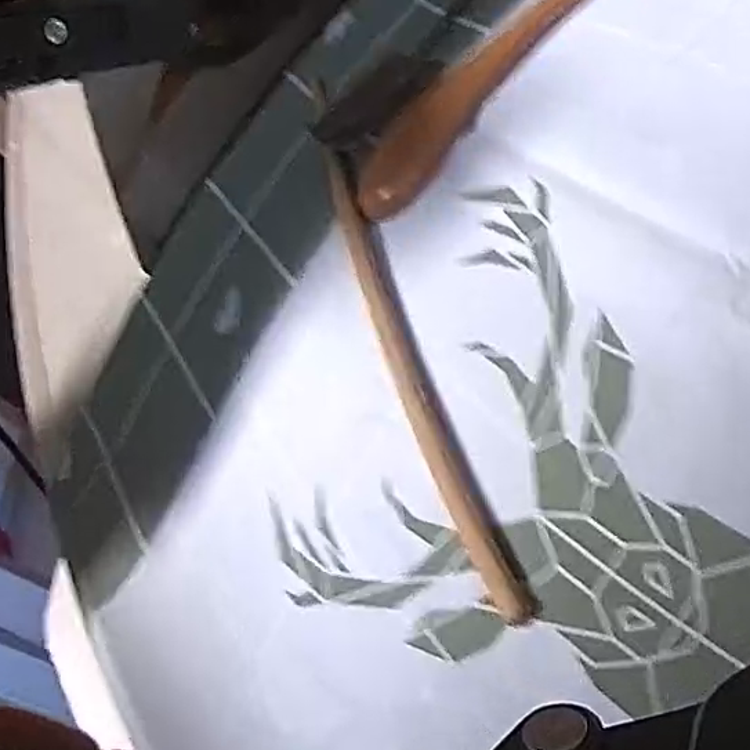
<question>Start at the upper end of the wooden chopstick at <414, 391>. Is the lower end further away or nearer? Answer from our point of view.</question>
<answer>Nearer</answer>
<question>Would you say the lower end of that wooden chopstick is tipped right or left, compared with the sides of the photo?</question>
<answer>Right</answer>
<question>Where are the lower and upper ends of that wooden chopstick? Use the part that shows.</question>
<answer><527, 622> and <334, 146></answer>
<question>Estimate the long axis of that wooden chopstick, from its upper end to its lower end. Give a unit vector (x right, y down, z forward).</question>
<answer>[0.26, 0.67, -0.69]</answer>
